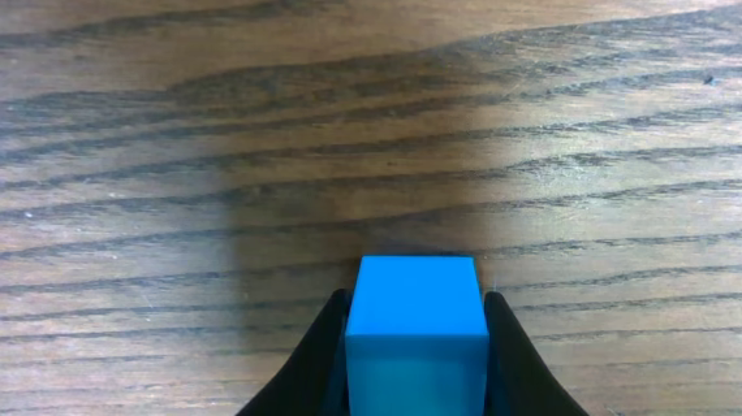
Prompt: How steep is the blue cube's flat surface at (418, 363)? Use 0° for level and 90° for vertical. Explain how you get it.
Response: Normal (right, down, forward): (-0.10, 0.27, -0.96)
Up: (-0.08, 0.40, -0.92)
Result: 8°

